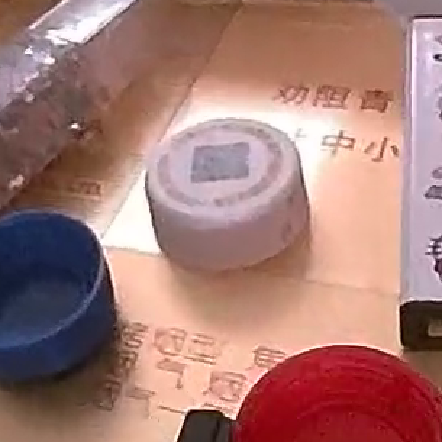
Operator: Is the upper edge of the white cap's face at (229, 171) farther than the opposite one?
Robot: yep
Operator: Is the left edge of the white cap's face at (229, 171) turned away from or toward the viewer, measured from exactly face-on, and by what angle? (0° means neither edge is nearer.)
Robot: away by 13°
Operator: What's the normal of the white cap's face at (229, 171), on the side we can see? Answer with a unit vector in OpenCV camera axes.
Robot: x=-0.17, y=-0.66, z=-0.73
